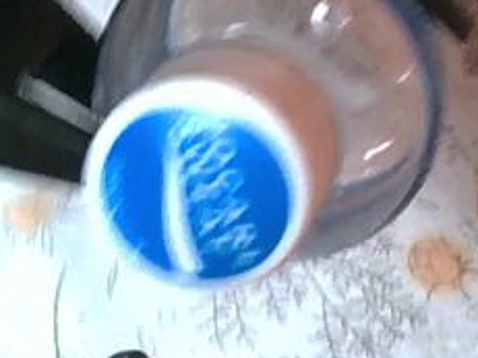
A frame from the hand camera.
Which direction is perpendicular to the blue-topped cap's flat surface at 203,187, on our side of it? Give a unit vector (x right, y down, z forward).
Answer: (-0.16, 0.33, -0.93)
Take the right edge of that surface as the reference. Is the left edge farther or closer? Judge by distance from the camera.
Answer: farther
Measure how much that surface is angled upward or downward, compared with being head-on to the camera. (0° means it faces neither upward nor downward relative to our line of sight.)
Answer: down by 20 degrees
